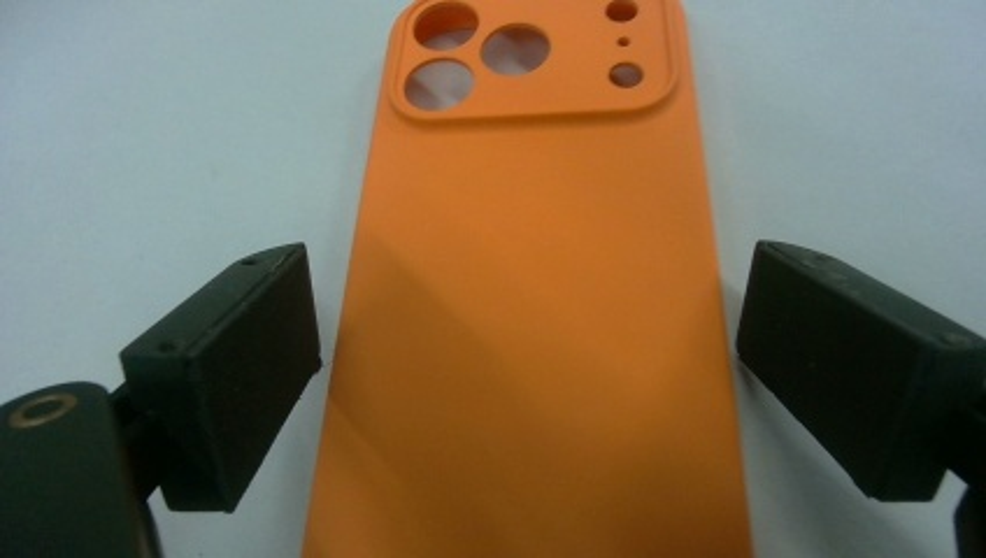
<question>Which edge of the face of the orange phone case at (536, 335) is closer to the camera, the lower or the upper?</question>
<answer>lower</answer>
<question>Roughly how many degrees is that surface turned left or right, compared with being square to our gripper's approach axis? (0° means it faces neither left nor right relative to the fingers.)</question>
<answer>left by 8 deg</answer>
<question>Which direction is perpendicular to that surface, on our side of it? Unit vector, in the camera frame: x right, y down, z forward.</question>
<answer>x=-0.10, y=-0.35, z=-0.93</answer>
